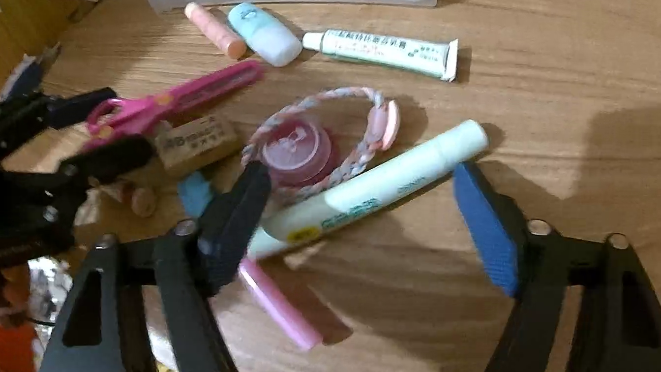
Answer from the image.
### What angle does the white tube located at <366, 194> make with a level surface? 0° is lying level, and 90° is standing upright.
1 deg

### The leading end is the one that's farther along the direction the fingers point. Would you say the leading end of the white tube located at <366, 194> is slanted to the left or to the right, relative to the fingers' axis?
To the right

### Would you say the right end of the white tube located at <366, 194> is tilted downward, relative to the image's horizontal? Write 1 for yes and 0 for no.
0

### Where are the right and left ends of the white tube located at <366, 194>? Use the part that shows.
<483, 130> and <243, 245>

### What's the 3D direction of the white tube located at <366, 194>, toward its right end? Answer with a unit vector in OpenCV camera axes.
(0.91, -0.42, -0.03)

